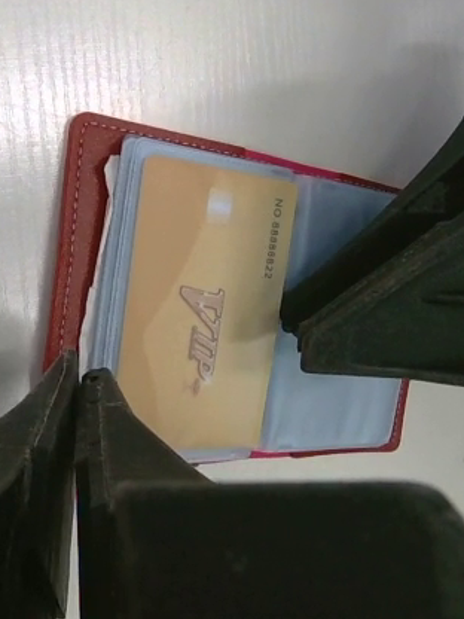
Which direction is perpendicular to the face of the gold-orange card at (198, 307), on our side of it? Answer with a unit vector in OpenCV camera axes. (0.59, 0.12, -0.80)
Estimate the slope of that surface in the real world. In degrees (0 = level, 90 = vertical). 4 degrees
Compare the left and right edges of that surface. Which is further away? the right edge
